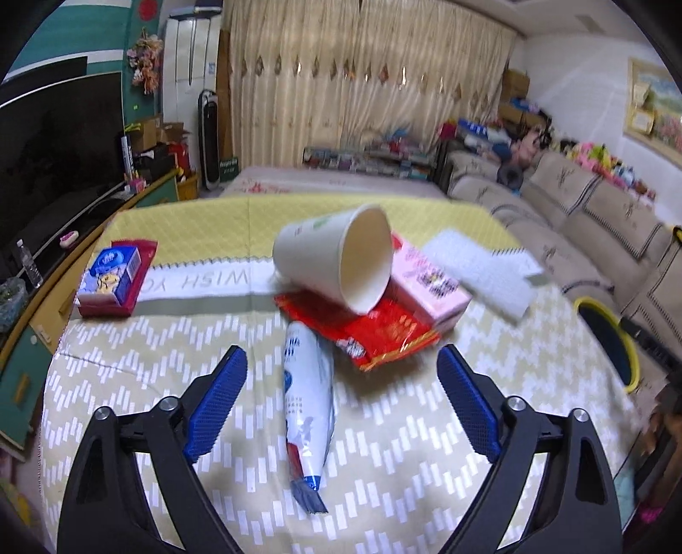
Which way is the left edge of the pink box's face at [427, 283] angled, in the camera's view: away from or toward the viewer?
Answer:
toward
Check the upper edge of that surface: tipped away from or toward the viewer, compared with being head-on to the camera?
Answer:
away
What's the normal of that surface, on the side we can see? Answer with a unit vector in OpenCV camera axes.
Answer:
(0.09, -0.74, -0.67)
